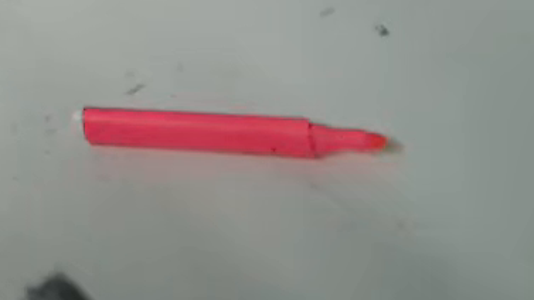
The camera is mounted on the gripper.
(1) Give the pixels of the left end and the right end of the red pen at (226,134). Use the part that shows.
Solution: (82,125) and (390,144)
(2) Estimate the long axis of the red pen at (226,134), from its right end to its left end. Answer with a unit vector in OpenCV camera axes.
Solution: (-0.99, 0.02, 0.12)
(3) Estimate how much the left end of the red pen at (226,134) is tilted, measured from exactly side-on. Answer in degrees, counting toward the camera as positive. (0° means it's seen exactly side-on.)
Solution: -9
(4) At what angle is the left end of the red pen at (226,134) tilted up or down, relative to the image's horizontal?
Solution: 4° up
